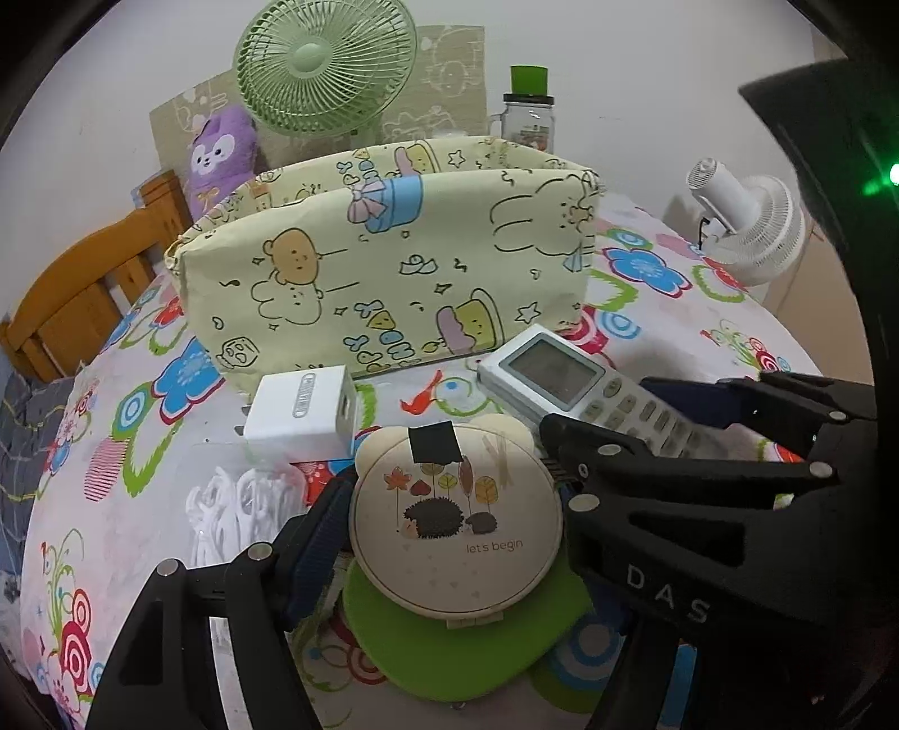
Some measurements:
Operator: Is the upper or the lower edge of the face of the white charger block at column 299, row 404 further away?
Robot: upper
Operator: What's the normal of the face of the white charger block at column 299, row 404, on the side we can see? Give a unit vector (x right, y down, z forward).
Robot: x=-0.05, y=-0.70, z=-0.71
